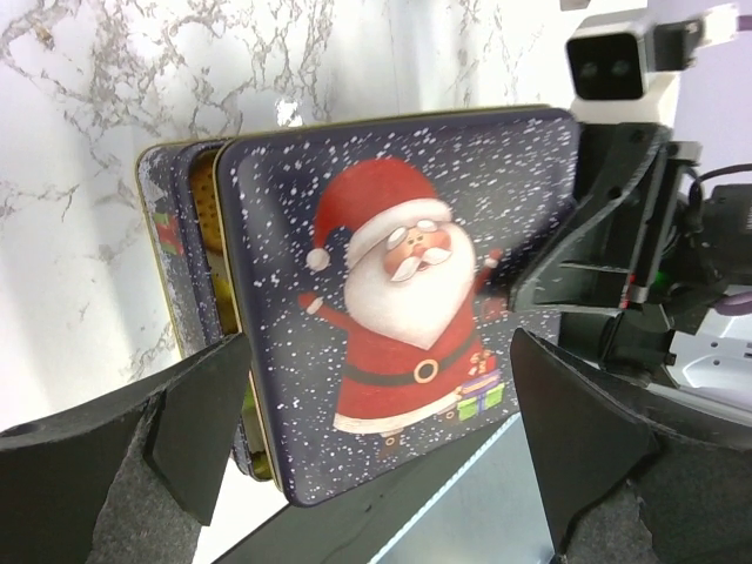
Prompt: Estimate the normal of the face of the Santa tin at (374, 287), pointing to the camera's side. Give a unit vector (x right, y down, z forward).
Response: [0.48, 0.29, -0.83]

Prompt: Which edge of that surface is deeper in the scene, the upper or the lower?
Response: the lower edge

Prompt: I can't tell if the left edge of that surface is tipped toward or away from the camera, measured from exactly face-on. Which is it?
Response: toward the camera

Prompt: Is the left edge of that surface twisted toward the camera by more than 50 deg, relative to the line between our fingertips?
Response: no

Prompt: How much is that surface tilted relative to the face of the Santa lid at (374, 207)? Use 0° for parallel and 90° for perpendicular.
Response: 0 deg

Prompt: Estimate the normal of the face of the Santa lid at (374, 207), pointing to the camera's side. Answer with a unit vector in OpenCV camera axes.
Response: [0.48, 0.28, -0.83]

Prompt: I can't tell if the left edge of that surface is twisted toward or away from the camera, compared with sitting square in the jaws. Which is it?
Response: toward the camera

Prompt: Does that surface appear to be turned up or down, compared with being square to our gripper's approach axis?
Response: up

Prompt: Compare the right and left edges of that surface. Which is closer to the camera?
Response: the left edge

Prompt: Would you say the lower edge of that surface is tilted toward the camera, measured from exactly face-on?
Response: no

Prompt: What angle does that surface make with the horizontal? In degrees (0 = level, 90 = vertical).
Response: 16 deg

